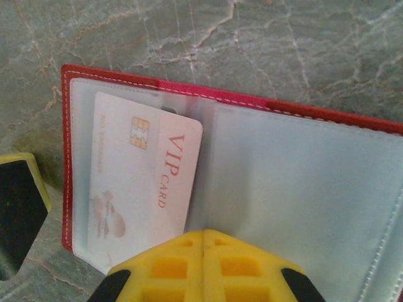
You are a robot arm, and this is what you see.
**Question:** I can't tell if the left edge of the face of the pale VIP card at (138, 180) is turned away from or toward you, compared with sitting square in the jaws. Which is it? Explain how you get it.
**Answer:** Normal (right, down, forward): (-0.49, 0.16, -0.86)
Line between the fingertips: (1.00, 0.00, -0.01)
Result: away

